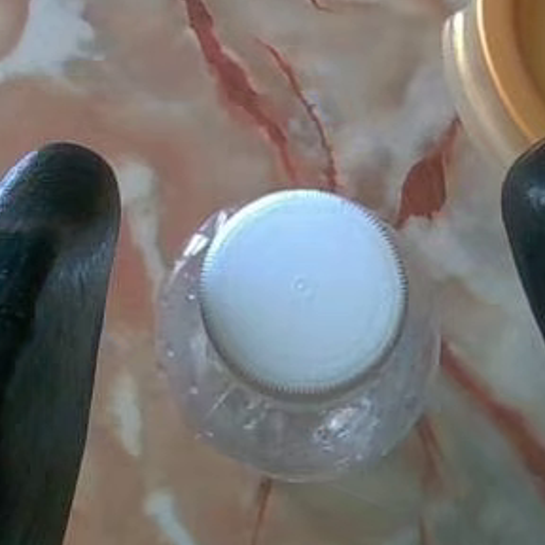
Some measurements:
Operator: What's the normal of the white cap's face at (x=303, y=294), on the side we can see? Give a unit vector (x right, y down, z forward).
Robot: (-0.01, -0.16, -0.99)
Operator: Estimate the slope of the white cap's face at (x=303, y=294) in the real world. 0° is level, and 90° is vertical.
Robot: 5°
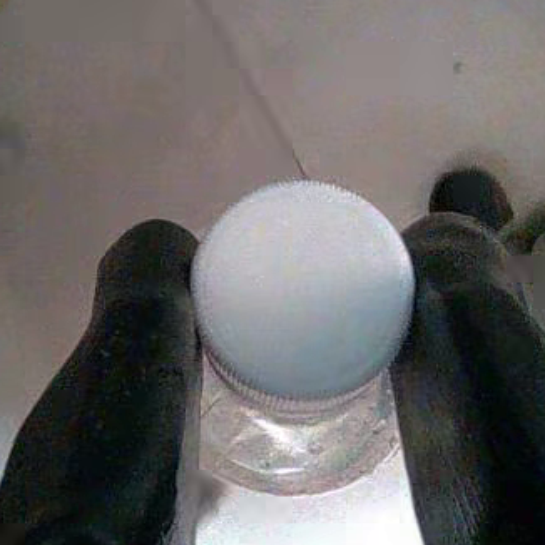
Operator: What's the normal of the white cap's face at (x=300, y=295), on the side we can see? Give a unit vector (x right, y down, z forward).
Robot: (0.00, -0.36, -0.93)
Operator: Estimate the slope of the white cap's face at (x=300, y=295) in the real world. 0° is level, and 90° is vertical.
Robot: 35°
